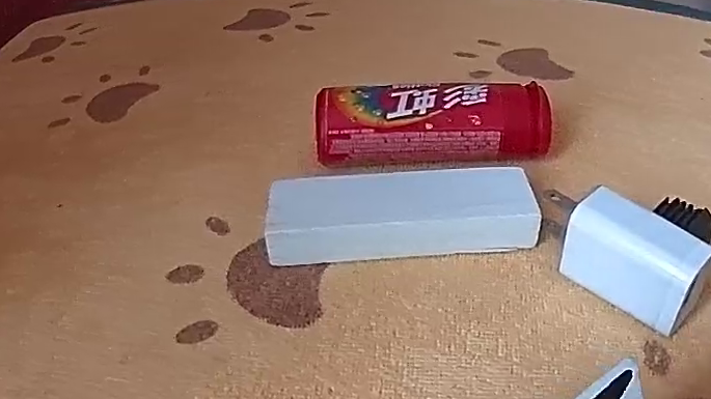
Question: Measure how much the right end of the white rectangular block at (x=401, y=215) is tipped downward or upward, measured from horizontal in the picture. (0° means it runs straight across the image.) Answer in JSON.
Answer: {"direction": "up", "degrees": 4}

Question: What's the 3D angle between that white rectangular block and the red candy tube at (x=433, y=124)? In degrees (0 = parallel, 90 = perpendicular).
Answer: 2°

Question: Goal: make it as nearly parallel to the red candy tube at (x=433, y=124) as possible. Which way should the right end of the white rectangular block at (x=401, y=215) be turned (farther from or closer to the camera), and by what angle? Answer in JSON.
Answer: {"turn": "farther", "degrees": 1}

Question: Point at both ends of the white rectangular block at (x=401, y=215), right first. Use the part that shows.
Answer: (x=540, y=207) and (x=263, y=227)

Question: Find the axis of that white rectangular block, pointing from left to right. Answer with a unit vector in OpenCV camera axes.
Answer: x=1.00, y=-0.07, z=-0.01

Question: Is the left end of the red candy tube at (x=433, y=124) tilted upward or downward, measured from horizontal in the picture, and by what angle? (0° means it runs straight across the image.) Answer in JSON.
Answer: {"direction": "down", "degrees": 3}

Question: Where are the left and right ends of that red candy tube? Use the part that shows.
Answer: (x=314, y=133) and (x=553, y=119)

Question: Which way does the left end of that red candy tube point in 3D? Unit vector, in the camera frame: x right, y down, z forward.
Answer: x=-1.00, y=0.08, z=-0.01

